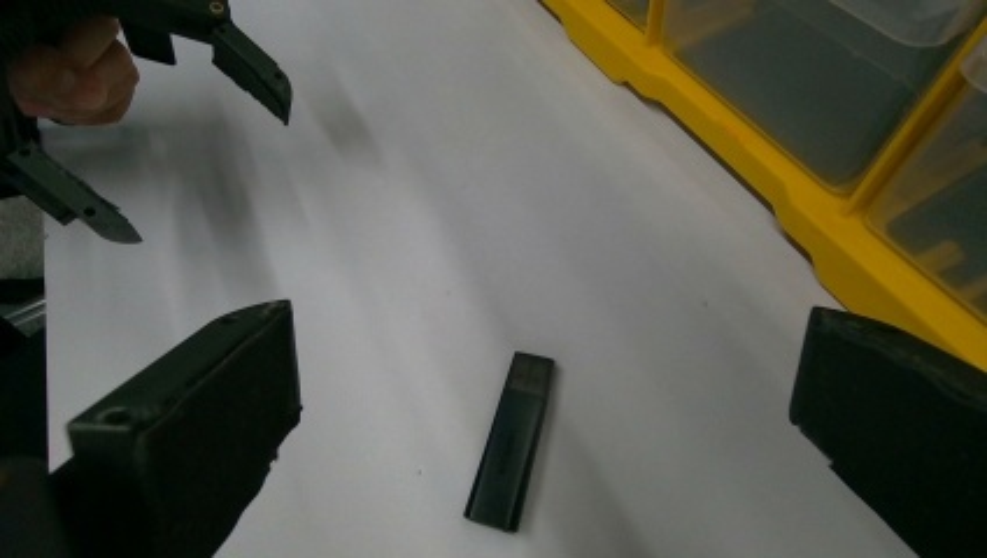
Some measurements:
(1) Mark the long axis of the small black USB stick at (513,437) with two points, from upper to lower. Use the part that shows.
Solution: (536,355) and (487,526)
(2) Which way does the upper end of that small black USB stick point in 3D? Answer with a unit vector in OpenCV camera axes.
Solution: [0.29, -0.83, 0.47]
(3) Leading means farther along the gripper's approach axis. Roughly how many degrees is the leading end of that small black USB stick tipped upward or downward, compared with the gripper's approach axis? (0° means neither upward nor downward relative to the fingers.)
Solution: up by 42 degrees
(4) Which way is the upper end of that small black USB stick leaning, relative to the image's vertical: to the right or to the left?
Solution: right
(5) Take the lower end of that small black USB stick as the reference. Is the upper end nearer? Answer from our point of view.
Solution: no
